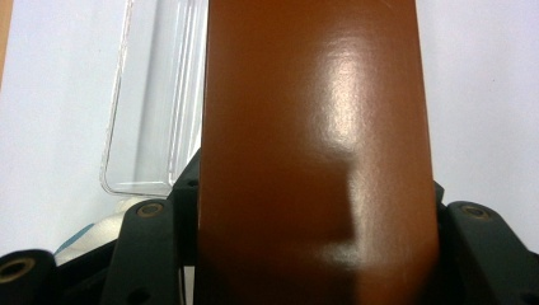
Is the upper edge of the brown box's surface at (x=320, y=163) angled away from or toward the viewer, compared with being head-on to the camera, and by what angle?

3 deg away

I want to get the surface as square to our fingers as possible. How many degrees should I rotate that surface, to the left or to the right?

Turn it 2 deg right

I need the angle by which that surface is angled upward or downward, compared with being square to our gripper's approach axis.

23 deg up

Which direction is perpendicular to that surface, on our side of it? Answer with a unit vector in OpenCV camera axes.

(-0.03, -0.09, -1.00)

